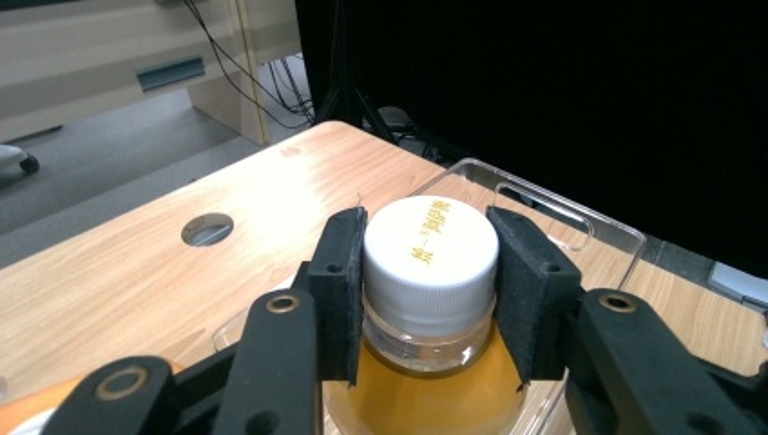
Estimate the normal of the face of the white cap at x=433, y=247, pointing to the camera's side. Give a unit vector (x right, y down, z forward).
[-0.02, -0.77, -0.63]

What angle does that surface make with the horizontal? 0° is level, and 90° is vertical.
2 degrees

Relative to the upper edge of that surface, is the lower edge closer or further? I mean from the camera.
Closer

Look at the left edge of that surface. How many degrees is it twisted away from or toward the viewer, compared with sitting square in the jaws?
1 degree away from the viewer

